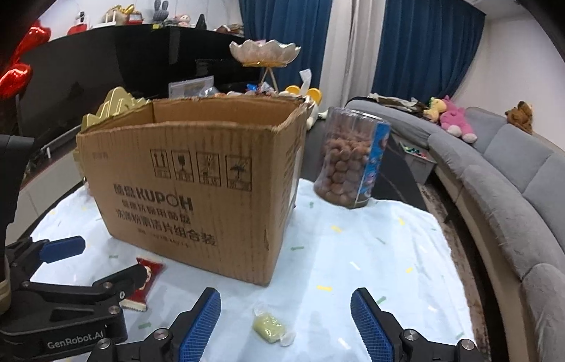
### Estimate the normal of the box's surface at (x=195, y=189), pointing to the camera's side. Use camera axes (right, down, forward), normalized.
[-0.22, 0.46, -0.86]

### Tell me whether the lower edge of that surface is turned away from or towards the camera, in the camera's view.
away

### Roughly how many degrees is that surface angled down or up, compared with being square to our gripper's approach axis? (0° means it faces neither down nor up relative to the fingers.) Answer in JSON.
{"direction": "down", "degrees": 26}

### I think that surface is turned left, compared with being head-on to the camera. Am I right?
yes

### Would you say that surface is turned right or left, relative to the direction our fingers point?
left

